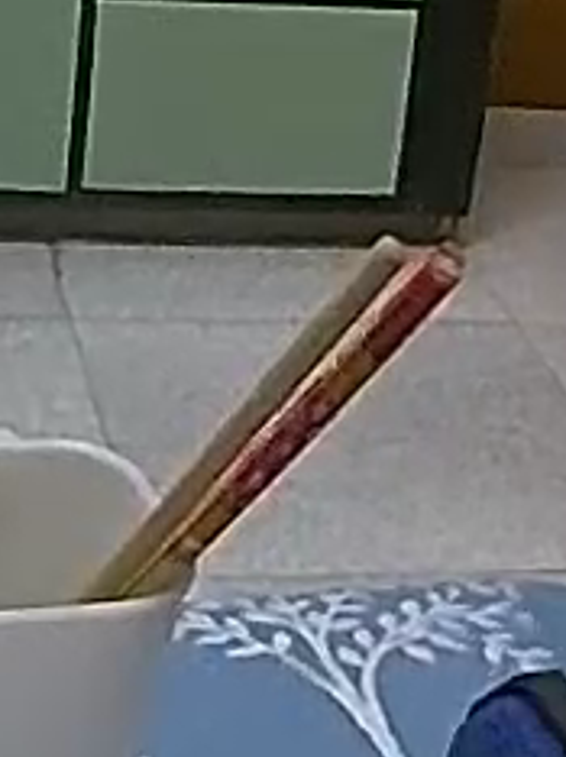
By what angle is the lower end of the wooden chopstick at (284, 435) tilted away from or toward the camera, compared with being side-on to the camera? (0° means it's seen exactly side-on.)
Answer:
29 deg away.
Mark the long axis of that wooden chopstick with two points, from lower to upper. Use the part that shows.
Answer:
(107, 612) and (456, 253)
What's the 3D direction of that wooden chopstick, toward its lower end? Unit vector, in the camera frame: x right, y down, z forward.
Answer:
(-0.61, 0.64, 0.46)
